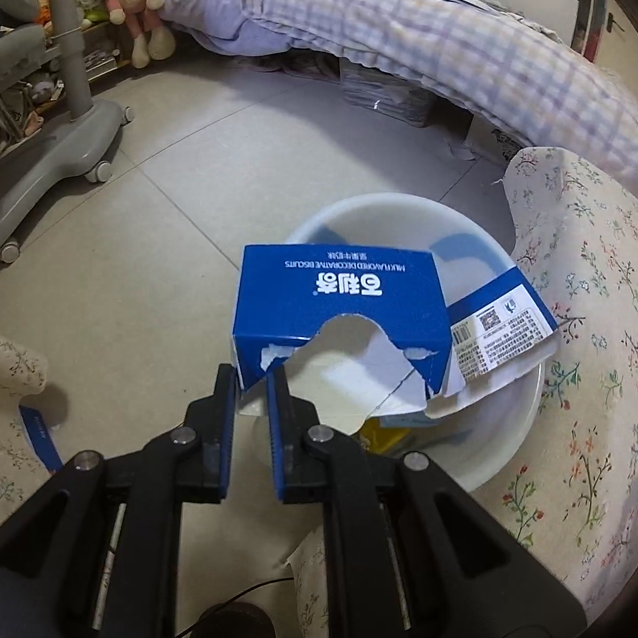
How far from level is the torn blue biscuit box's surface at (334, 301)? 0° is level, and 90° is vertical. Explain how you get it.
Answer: Normal (right, down, forward): (0.11, -0.46, -0.88)
Up: (0.09, -0.39, -0.91)
Result: 4 degrees
